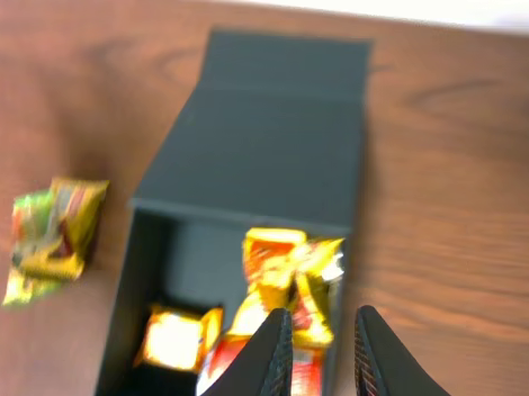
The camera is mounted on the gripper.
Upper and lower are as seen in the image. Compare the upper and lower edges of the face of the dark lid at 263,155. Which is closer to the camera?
The lower edge

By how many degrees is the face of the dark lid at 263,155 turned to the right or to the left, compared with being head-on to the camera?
To the left by 8 degrees

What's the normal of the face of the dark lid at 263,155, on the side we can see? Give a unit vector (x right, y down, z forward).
(-0.10, -0.61, -0.78)

